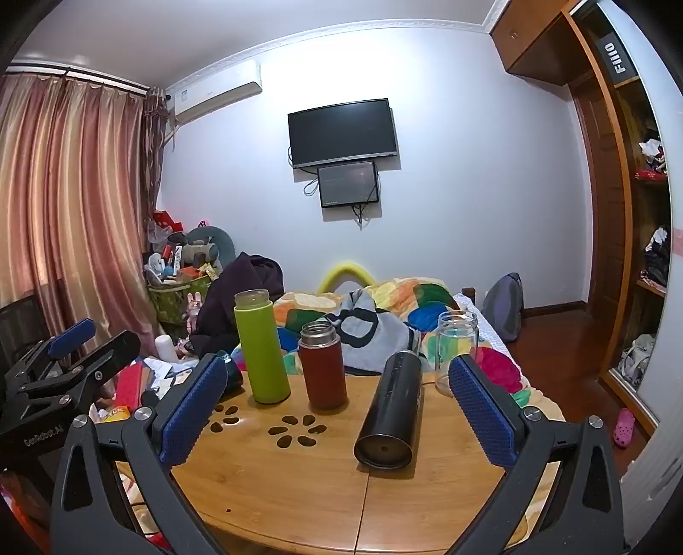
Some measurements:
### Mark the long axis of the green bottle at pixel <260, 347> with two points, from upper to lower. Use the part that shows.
<250, 290> and <273, 403>

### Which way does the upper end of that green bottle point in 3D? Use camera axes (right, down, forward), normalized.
[-0.10, -0.99, -0.11]

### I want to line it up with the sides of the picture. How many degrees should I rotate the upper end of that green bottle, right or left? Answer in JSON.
{"turn": "right", "degrees": 11}

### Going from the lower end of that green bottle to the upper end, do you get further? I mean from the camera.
no

